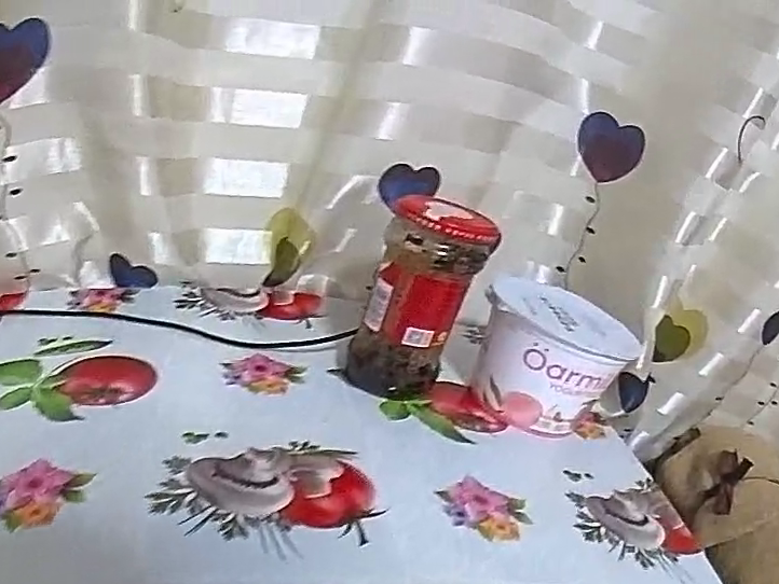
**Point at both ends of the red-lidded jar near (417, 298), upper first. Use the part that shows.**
(452, 201) and (384, 397)

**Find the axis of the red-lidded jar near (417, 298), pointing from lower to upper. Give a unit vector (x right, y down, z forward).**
[0.25, -0.90, -0.35]

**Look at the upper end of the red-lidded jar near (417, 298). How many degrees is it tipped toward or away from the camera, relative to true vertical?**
Toward by 1°

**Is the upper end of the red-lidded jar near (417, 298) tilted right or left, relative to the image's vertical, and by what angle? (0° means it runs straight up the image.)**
Right by 19°

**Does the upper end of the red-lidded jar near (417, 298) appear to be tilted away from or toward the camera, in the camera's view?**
Toward

